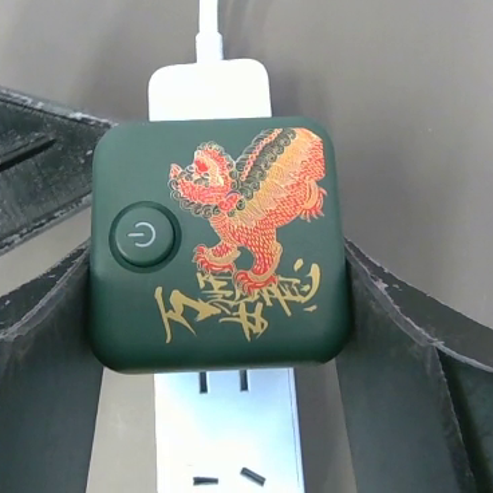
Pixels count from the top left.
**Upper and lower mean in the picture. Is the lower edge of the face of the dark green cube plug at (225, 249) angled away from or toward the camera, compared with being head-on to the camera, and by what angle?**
Toward by 6 deg

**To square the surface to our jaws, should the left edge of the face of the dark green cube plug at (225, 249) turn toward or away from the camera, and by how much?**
Turn it toward the camera by 1 deg

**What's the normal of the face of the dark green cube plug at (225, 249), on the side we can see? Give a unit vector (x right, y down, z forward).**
[0.02, -0.11, -0.99]

